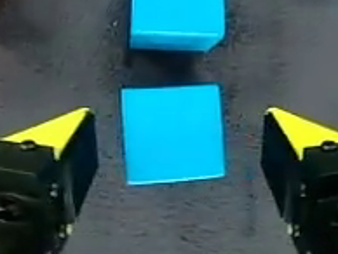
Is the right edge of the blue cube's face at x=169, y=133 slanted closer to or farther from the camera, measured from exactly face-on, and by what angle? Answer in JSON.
{"direction": "farther", "degrees": 5}
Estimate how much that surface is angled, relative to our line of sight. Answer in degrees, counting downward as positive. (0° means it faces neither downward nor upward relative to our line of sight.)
3
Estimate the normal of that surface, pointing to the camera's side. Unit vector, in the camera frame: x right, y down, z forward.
[0.09, 0.03, -1.00]
